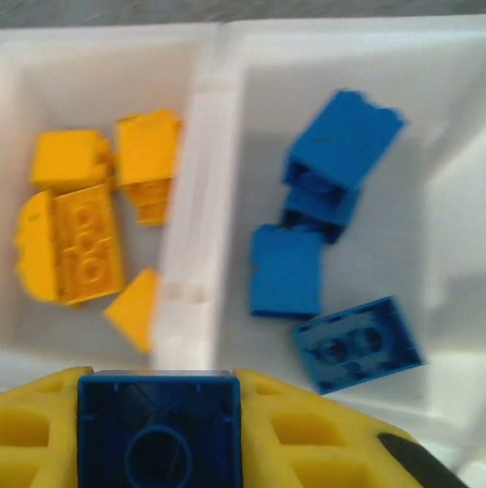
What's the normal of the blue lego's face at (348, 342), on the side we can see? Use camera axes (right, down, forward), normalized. [0.01, -0.32, -0.95]
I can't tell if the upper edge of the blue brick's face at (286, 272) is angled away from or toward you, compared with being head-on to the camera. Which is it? away
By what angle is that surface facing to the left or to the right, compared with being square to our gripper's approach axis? 14° left
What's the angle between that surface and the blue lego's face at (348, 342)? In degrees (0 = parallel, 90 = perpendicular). 2°
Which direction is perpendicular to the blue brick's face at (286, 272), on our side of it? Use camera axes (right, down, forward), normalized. [0.00, -0.28, -0.96]
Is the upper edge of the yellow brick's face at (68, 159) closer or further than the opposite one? further
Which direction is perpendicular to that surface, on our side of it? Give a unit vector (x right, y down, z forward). [0.01, -0.28, -0.96]
